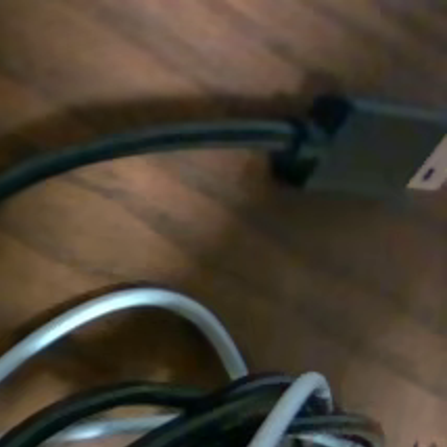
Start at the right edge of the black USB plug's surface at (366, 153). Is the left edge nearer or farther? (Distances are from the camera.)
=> Nearer.
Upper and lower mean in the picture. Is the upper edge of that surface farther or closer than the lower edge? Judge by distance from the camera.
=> Closer.
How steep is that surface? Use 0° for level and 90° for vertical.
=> 14 degrees.
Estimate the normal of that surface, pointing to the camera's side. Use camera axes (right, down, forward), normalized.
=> [0.69, 0.44, -0.57]
